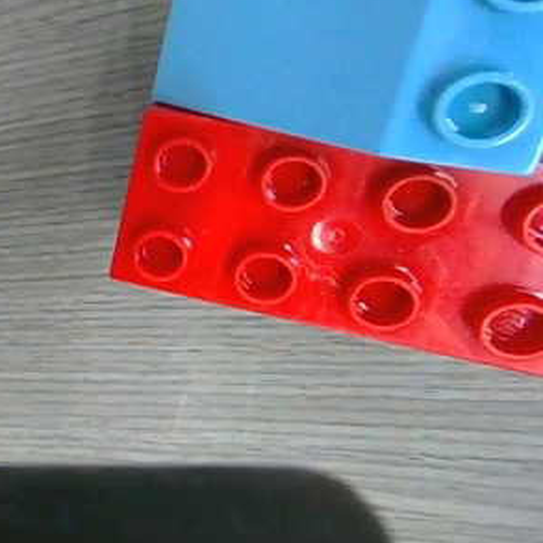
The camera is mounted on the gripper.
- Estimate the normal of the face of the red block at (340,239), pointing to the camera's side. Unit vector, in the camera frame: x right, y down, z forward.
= [-0.02, 0.28, -0.96]
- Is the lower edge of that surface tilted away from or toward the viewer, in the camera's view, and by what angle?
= 14 degrees away from the viewer.
